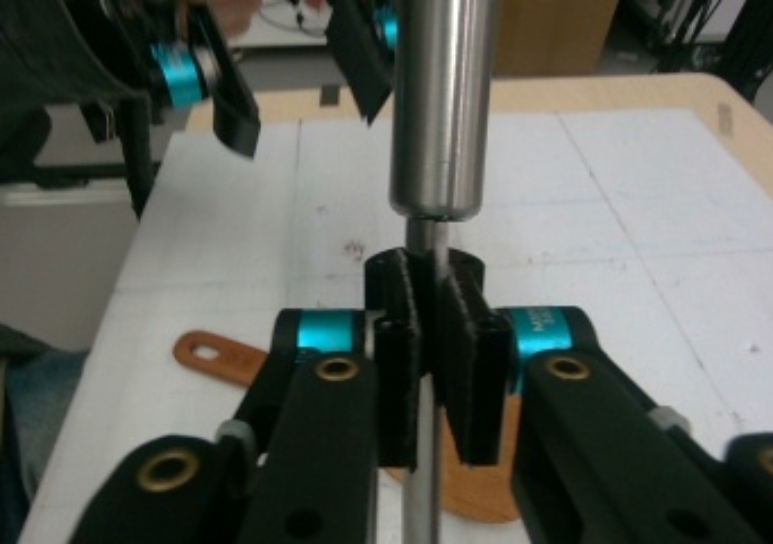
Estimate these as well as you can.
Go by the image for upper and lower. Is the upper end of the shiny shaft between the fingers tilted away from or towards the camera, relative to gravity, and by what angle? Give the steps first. Ends: upper (447, 0); lower (435, 218)
Axis, lower to upper (right, down, forward): x=0.03, y=-0.95, z=-0.30
Up: x=0.00, y=-0.67, z=-0.75
Result: Away by 31°
